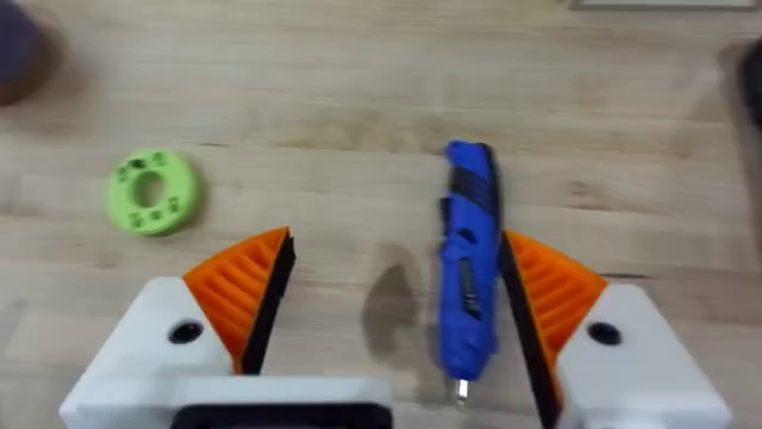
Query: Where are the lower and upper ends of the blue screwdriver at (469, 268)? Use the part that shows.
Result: (463, 404) and (475, 141)
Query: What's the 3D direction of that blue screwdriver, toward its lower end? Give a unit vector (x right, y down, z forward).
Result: x=-0.10, y=0.96, z=-0.26
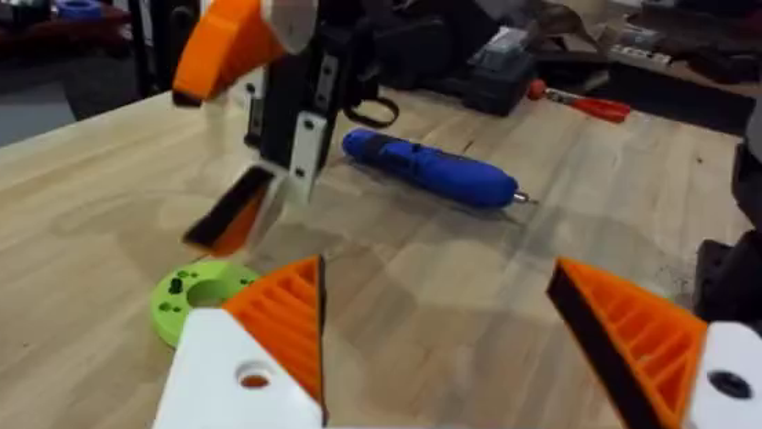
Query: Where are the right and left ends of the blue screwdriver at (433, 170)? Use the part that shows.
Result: (529, 201) and (343, 140)
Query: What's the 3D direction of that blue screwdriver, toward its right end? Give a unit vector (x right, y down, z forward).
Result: x=0.87, y=0.34, z=-0.36
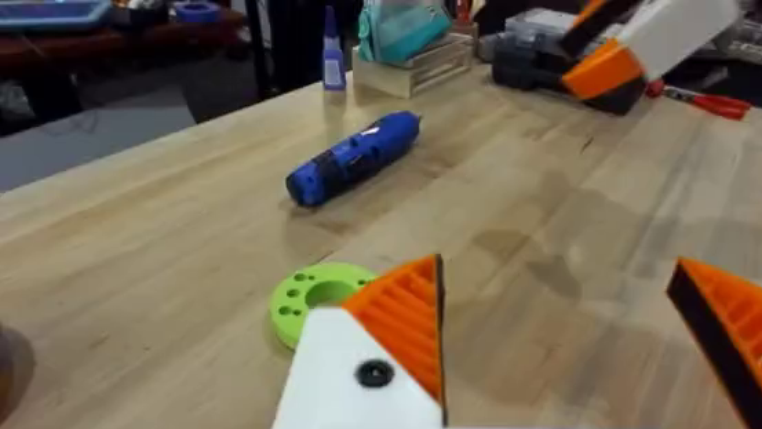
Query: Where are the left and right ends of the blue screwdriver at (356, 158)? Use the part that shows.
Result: (292, 197) and (419, 118)
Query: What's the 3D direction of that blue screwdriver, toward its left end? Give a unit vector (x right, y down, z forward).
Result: x=-0.61, y=0.48, z=-0.63
